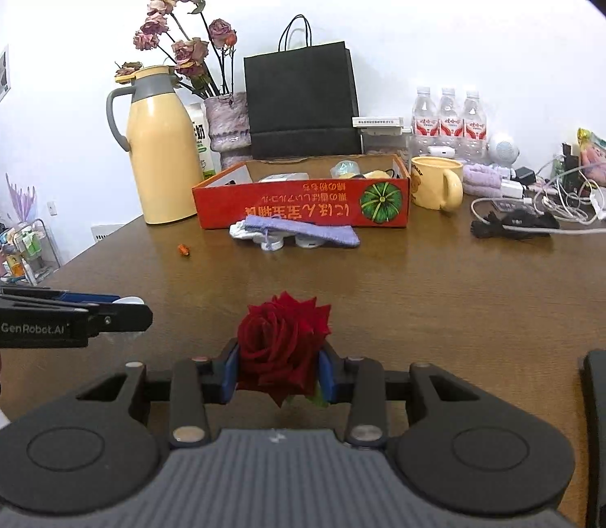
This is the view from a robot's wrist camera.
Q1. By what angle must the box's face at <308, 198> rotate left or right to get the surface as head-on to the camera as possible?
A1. turn it 11° right

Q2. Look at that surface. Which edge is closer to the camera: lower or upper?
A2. the upper edge

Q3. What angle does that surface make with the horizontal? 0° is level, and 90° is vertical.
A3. 89°

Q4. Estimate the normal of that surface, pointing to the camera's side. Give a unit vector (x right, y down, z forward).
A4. [-0.20, 0.51, -0.84]

